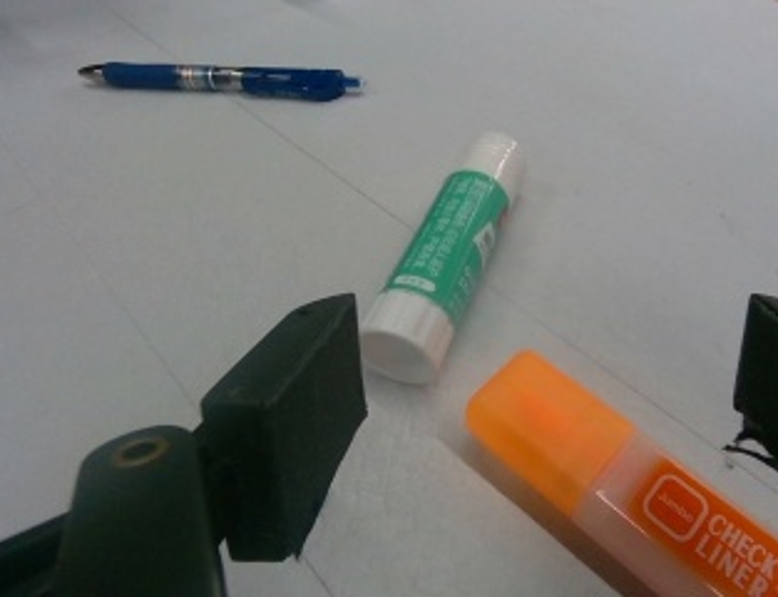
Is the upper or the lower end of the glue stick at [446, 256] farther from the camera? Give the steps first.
Ends: lower [385, 374]; upper [508, 137]
Axis, upper to lower (right, down, forward): (-0.42, 0.74, -0.53)
Result: Upper.
